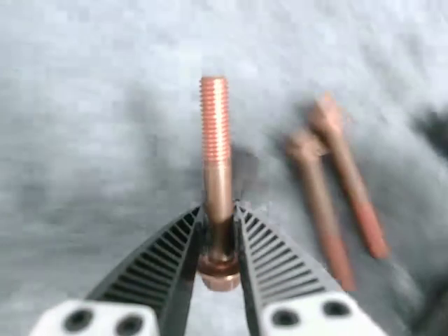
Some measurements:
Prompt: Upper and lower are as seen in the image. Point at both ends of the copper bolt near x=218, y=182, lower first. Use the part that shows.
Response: x=221, y=290 and x=215, y=77

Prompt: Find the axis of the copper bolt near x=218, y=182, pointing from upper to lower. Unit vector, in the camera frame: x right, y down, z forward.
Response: (0.02, 0.99, 0.16)

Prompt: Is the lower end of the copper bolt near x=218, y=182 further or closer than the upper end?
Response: Further.

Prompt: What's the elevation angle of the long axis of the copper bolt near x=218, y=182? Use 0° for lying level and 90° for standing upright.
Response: 12°.

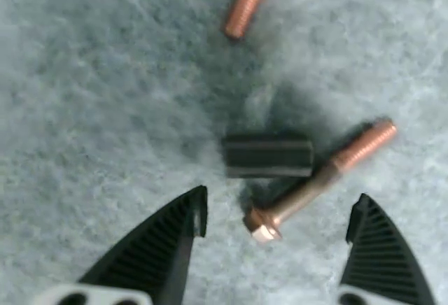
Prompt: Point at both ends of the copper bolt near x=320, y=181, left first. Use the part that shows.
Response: x=252, y=235 and x=392, y=122

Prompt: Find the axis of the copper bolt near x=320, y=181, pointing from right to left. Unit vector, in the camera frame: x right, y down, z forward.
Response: (-0.77, 0.64, 0.09)

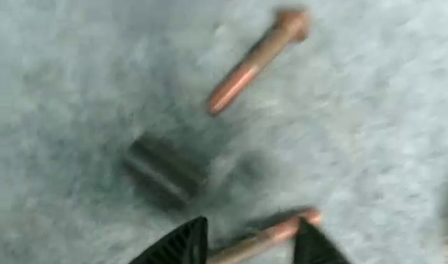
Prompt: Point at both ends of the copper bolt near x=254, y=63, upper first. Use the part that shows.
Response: x=305, y=10 and x=209, y=111

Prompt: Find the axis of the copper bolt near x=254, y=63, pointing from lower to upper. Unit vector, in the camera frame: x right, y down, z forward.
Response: (0.65, -0.70, 0.29)

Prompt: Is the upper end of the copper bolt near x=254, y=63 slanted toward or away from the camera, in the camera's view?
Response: Away.

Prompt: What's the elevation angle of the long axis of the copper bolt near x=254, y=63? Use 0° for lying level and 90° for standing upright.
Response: 4°.

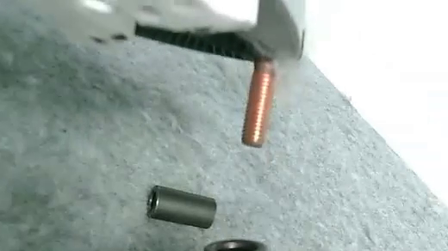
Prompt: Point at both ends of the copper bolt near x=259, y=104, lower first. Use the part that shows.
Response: x=252, y=146 and x=267, y=60

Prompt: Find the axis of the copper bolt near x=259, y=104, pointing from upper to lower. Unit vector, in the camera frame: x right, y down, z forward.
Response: (-0.18, 0.98, -0.11)

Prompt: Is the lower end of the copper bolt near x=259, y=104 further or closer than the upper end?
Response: Closer.

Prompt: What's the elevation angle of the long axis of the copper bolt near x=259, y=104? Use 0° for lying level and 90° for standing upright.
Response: 45°.

